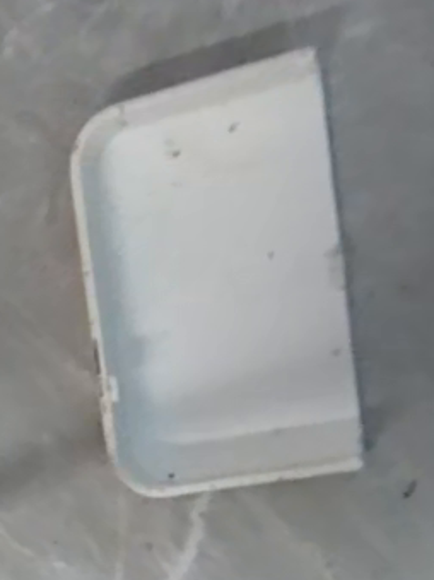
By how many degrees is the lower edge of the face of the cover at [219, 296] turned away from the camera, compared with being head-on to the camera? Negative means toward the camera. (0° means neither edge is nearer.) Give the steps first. Normal (right, down, forward): x=-0.10, y=-0.07, z=-0.99
Result: -4
